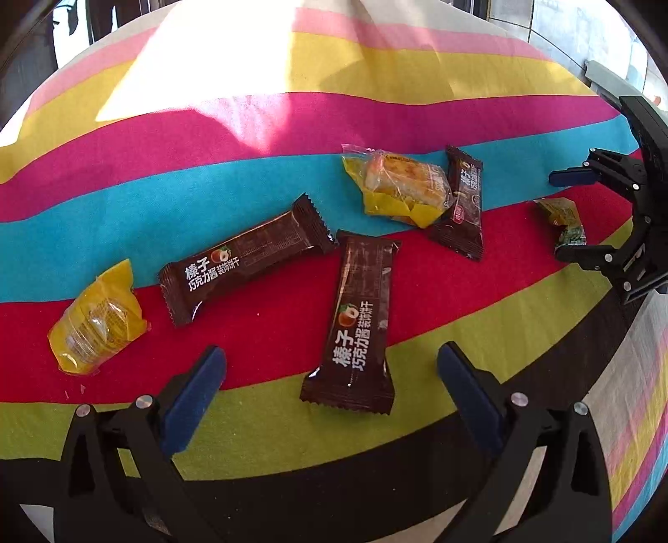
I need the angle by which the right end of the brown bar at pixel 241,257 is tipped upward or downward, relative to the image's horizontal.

up by 28°

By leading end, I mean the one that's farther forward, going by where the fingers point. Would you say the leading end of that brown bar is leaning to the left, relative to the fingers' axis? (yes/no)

no

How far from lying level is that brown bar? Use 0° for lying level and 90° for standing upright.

1°

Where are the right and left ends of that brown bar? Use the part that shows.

323,216 and 162,302

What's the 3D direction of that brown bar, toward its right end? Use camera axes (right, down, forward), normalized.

x=0.83, y=-0.47, z=0.31

